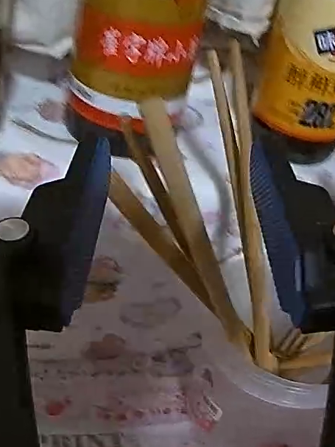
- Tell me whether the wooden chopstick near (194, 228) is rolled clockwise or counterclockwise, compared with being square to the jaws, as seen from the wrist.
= counterclockwise
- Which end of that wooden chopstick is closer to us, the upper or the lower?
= the upper end
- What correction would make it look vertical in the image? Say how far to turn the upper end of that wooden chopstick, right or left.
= turn it 20° right
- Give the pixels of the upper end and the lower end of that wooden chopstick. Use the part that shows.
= (147, 99) and (242, 355)
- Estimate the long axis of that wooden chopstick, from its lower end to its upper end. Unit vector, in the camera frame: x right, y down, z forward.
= (-0.27, -0.69, -0.67)
